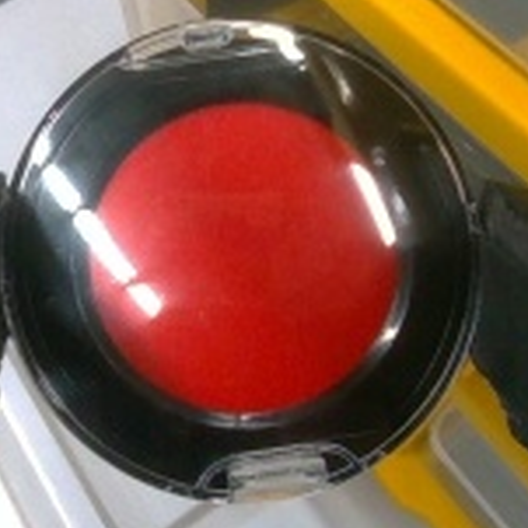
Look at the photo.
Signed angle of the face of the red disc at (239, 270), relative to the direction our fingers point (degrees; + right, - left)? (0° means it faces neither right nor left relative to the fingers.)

-1

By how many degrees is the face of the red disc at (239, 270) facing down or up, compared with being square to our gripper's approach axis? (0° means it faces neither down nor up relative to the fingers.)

22 degrees up

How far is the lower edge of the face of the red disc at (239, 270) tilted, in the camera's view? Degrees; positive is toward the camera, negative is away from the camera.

-2

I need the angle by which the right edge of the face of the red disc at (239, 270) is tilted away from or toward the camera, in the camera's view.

5 degrees away

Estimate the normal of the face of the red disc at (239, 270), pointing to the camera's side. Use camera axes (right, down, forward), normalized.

x=0.12, y=0.03, z=-0.99

